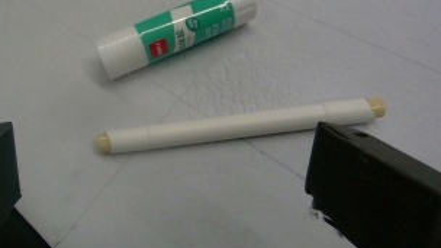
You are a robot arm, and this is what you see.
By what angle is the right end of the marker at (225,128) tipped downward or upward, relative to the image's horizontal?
Up by 7 degrees
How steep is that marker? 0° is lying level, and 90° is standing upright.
0 degrees
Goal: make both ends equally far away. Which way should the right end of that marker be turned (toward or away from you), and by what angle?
Turn it toward me by 10 degrees
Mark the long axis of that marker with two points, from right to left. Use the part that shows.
(385,107) and (97,145)
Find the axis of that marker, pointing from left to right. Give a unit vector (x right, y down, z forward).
[0.98, -0.14, 0.13]
